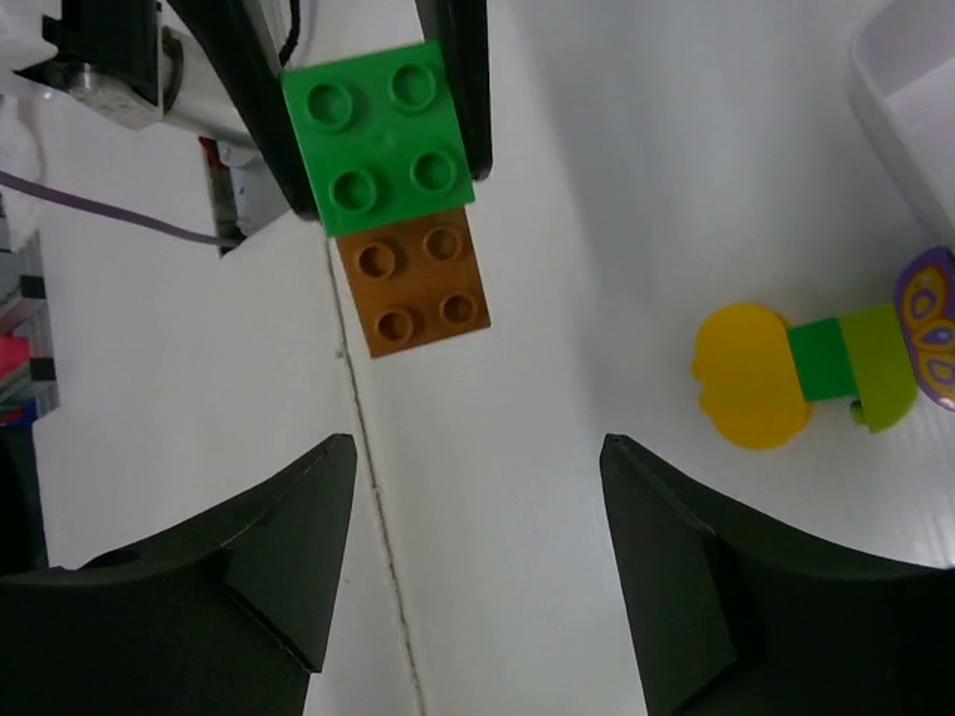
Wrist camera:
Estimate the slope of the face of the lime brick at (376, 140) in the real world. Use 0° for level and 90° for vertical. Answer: 49°.
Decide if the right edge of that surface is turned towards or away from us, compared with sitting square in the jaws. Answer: Away from us.
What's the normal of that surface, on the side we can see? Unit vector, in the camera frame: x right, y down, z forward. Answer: [0.20, 0.27, -0.94]
